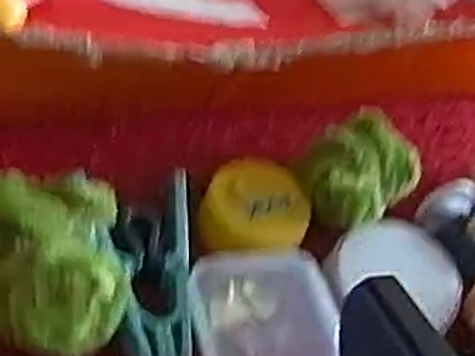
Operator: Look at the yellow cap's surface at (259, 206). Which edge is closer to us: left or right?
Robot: The left edge.
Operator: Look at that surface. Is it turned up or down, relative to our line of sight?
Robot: Up.
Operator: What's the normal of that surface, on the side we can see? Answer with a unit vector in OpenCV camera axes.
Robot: (0.21, -0.67, -0.71)
